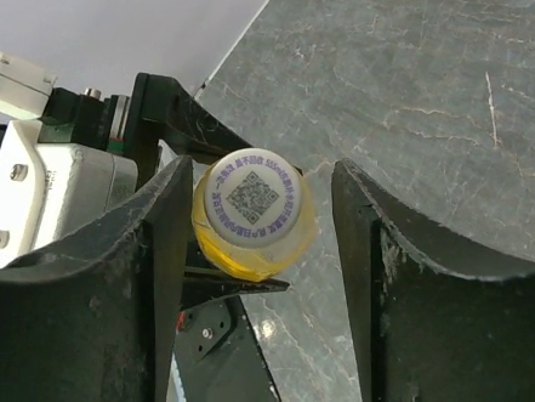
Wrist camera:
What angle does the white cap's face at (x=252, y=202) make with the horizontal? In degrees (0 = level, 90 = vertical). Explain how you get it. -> Normal (right, down, forward): [0.08, -0.04, -1.00]
Up: [-0.71, -0.23, -0.67]
Result: 52°
